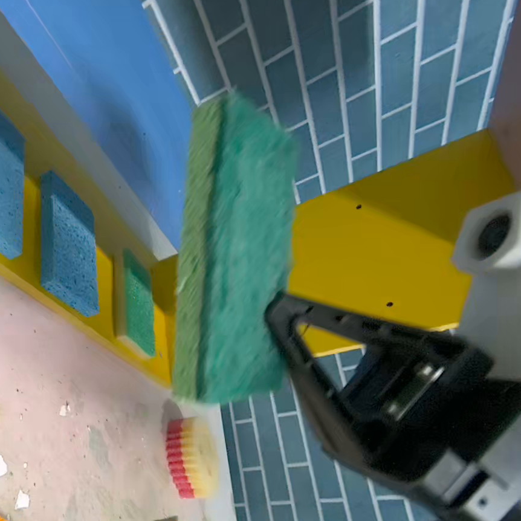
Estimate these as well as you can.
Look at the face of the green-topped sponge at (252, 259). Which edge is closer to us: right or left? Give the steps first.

Normal (right, down, forward): x=0.84, y=-0.04, z=-0.54
Result: Left.

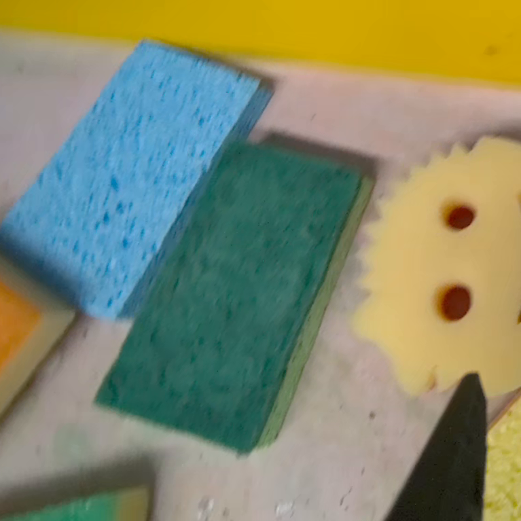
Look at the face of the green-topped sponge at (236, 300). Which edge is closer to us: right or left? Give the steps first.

Normal (right, down, forward): x=-0.46, y=-0.20, z=-0.86
Result: Right.

